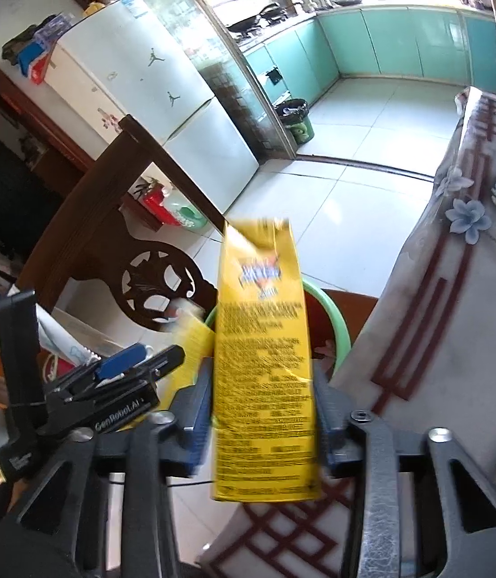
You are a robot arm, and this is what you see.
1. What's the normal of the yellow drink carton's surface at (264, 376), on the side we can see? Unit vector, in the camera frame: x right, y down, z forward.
x=-0.06, y=-0.46, z=-0.89
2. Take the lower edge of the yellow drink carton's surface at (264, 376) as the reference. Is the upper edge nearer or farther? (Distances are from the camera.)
farther
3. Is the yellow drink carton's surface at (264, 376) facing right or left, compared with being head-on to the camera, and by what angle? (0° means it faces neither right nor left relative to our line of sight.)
0°
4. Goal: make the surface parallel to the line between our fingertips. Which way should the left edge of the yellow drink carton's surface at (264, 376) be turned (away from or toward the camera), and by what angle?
turn it toward the camera by 1°
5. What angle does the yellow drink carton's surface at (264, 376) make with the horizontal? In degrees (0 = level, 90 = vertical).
25°
